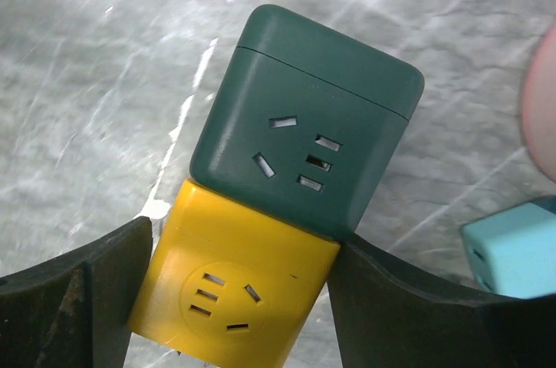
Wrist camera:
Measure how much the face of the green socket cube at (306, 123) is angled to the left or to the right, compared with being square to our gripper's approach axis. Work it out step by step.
Normal (right, down, forward): [0.07, 0.10, -0.99]
Fingers: [-0.05, -0.77, 0.64]
Result: To the left by 1 degree
